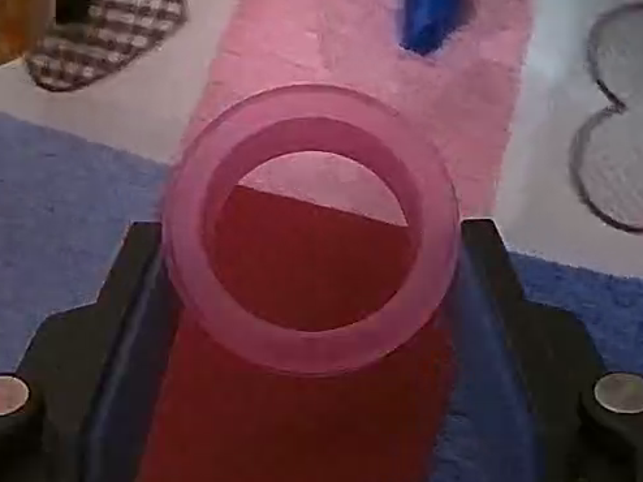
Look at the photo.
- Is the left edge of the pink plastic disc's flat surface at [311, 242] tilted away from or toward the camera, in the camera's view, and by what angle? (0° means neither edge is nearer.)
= 12° away from the camera
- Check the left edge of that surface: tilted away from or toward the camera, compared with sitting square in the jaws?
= away from the camera
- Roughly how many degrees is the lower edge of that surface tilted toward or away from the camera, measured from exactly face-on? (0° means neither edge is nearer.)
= 17° toward the camera
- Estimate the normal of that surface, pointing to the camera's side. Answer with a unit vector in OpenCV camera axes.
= x=-0.19, y=-0.29, z=-0.94
